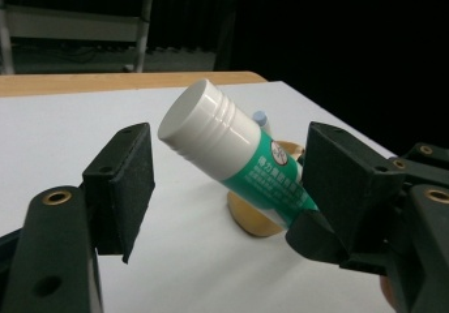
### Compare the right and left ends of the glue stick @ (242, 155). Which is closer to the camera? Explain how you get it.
Ends: right (308, 217); left (179, 96)
Axis, left to right (right, down, forward): [0.66, 0.60, 0.45]
Result: The left end.

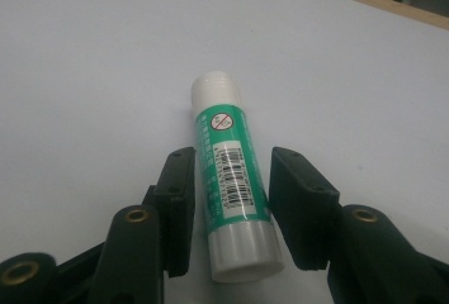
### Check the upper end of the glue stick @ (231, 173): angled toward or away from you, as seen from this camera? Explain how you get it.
Ends: upper (213, 71); lower (249, 281)
Axis, lower to upper (right, down, forward): [-0.13, -0.80, 0.58]
Result: Away from me.

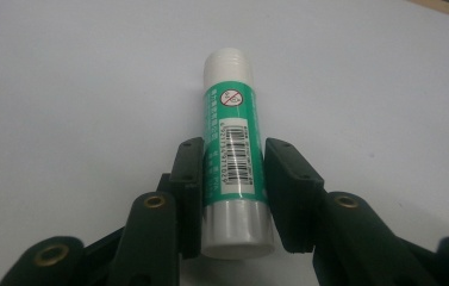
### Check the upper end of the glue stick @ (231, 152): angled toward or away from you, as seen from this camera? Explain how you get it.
Ends: upper (227, 48); lower (235, 259)
Axis, lower to upper (right, down, forward): [-0.02, -0.85, 0.53]
Result: Away from me.

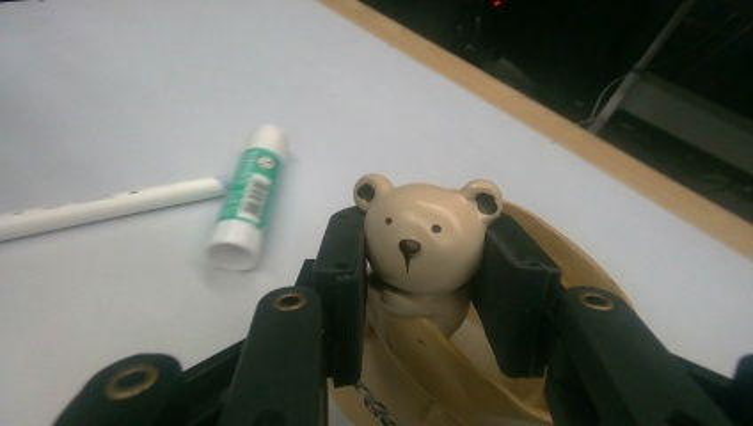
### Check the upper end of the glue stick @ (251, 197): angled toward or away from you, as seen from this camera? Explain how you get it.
Ends: upper (273, 126); lower (228, 269)
Axis, lower to upper (right, down, forward): [0.01, -0.75, 0.66]
Result: Away from me.

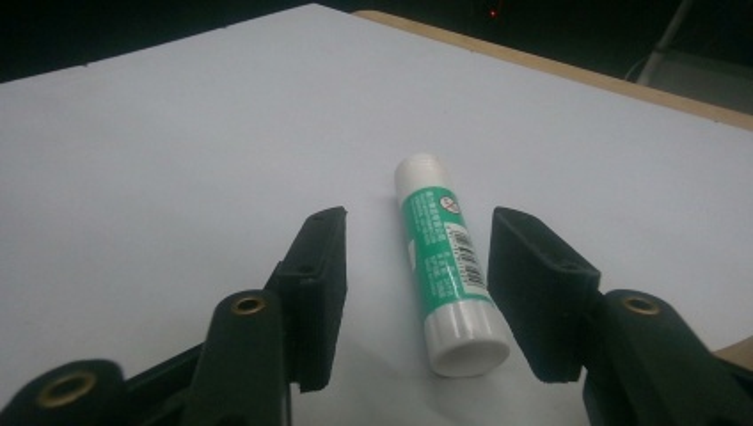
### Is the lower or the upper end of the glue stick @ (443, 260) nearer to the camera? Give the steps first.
Ends: upper (413, 155); lower (475, 375)
Axis, lower to upper (right, down, forward): [-0.09, -0.68, 0.73]
Result: The lower end.

